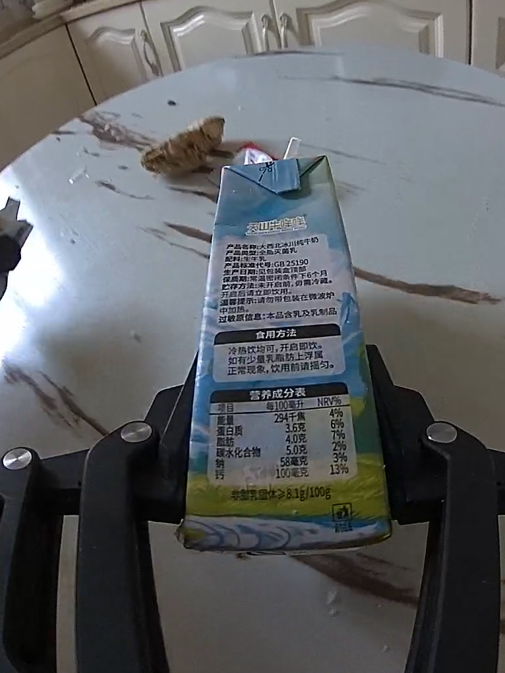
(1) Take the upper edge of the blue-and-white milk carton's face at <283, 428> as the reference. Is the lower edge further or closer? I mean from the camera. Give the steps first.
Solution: Normal (right, down, forward): [-0.12, -0.57, -0.81]
Result: closer
